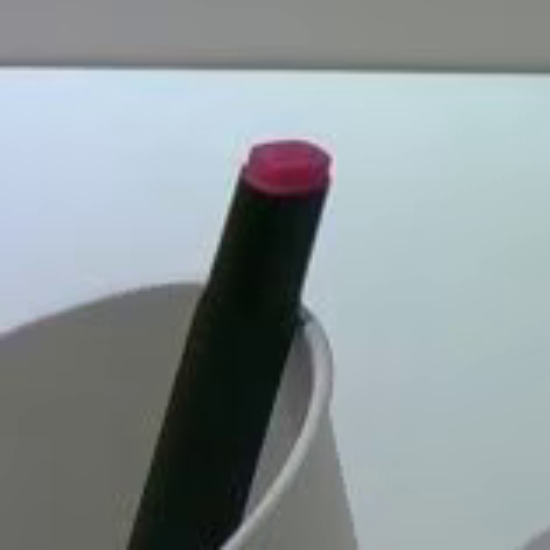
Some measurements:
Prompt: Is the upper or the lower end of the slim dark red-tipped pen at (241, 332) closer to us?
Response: the upper end

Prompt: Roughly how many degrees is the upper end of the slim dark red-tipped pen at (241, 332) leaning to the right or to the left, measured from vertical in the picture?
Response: to the right by 16°

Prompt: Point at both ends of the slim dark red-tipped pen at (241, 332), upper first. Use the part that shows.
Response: (295, 141) and (178, 549)

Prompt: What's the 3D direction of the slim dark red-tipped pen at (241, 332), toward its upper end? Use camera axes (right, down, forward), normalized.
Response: (0.16, -0.92, -0.35)

